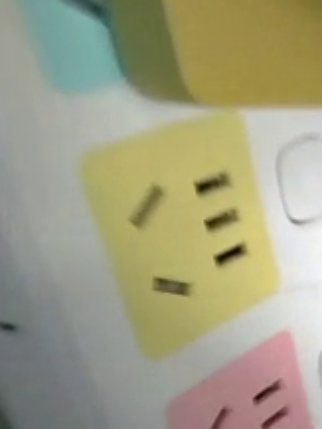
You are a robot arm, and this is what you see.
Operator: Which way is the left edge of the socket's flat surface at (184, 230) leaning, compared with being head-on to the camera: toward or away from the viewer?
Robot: toward the viewer
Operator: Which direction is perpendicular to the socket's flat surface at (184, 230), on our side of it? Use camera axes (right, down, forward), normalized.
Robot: x=0.62, y=0.06, z=-0.78
